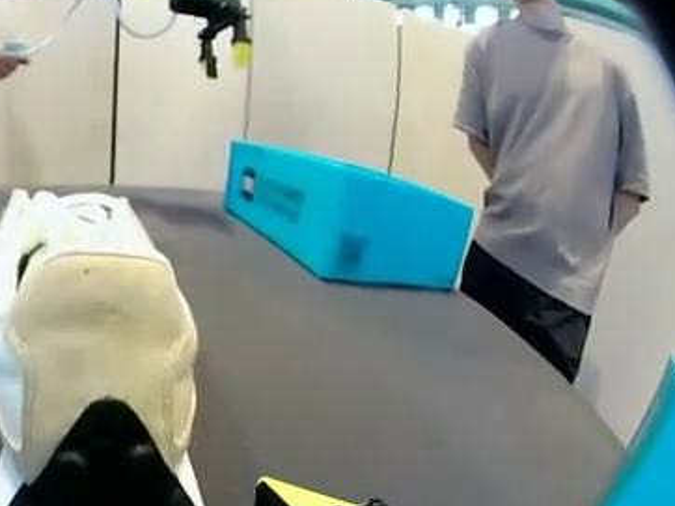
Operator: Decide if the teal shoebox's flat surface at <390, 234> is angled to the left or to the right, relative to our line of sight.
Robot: to the right
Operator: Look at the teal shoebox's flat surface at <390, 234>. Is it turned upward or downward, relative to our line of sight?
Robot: downward
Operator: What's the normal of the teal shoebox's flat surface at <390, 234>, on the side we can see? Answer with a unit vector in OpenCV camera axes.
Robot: [0.56, 0.34, -0.75]
